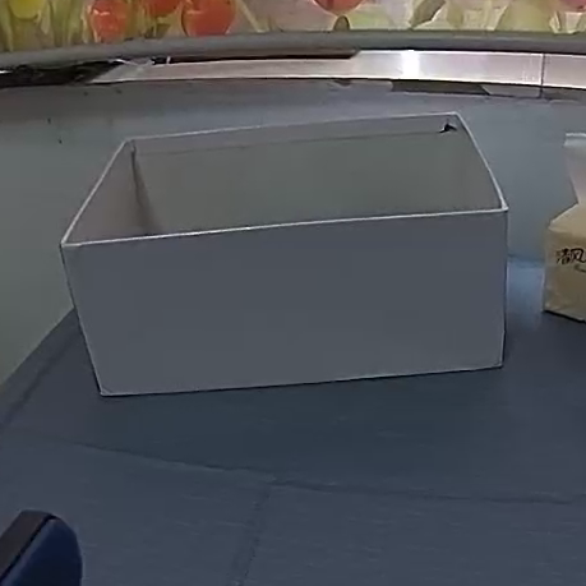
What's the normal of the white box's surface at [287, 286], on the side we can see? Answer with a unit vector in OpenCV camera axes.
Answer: x=-0.02, y=0.51, z=-0.86
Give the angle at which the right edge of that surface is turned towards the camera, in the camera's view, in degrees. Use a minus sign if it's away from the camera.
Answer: 1
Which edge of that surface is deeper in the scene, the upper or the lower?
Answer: The lower edge.
